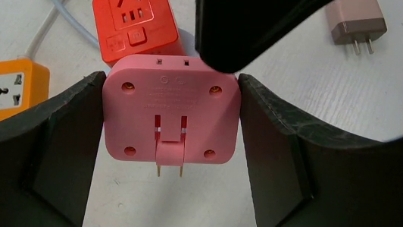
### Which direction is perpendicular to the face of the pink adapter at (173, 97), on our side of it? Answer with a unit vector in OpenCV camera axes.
[0.04, 0.55, -0.84]

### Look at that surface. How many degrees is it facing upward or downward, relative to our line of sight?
down by 30 degrees

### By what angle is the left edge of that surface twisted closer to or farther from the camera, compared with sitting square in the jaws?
0 degrees

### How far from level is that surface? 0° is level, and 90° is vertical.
41 degrees

